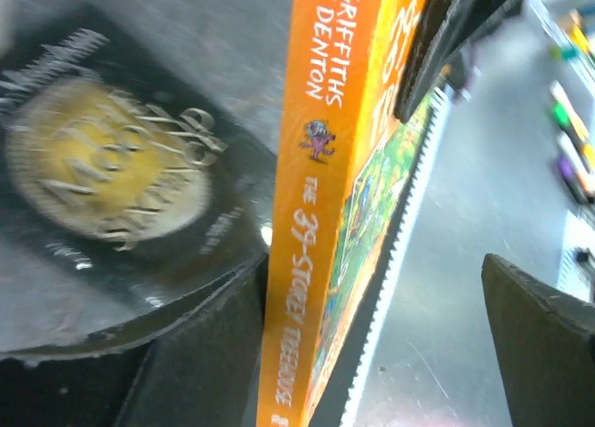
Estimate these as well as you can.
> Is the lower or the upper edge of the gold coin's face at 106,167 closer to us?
The lower edge.
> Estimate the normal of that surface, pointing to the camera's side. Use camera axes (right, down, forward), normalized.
[0.45, -0.08, -0.89]
